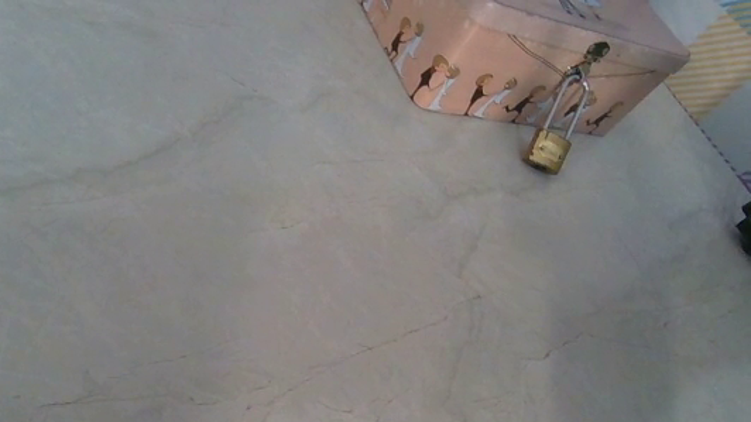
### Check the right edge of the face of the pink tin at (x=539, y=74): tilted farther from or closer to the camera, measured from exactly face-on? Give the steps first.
Normal (right, down, forward): [0.34, 0.79, -0.51]
Result: farther

